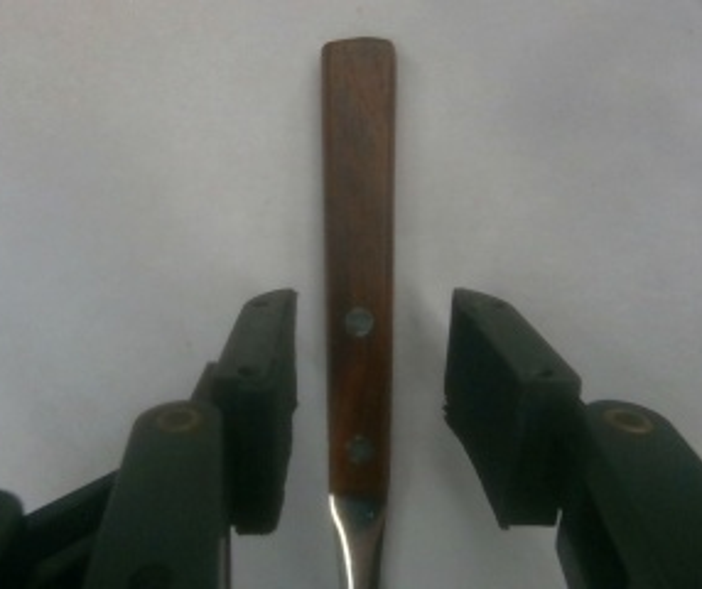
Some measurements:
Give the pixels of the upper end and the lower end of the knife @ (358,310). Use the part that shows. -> (359,40) and (356,588)
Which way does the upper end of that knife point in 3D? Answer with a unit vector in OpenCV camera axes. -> (0.00, -1.00, -0.02)
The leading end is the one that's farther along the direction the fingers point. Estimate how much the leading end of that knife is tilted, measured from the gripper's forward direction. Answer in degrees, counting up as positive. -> 74
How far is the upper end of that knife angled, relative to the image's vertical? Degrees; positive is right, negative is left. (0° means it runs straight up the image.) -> 0
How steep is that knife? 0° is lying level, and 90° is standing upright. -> 2 degrees.
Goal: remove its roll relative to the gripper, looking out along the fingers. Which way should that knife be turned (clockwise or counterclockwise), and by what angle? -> 0 degrees.
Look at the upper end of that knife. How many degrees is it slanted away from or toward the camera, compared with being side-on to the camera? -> 4 degrees toward.
